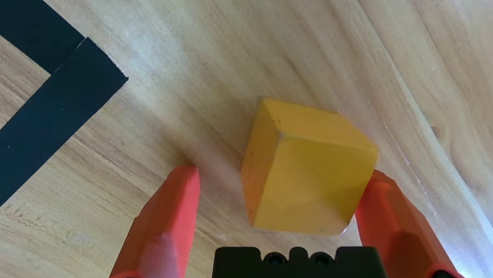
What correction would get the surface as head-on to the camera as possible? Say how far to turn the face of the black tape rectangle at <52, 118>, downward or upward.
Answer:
turn it 23 deg up
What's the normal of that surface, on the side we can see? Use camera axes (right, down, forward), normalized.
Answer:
x=0.12, y=0.41, z=-0.90
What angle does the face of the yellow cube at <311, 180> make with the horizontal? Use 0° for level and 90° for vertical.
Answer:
2 deg
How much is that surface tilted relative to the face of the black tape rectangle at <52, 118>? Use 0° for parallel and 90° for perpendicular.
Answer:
2 deg
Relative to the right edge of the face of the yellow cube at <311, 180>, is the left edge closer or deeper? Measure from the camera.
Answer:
closer
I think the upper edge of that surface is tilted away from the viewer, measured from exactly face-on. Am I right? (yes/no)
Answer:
no
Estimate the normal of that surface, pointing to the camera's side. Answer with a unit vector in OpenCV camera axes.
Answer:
x=0.11, y=0.38, z=-0.92
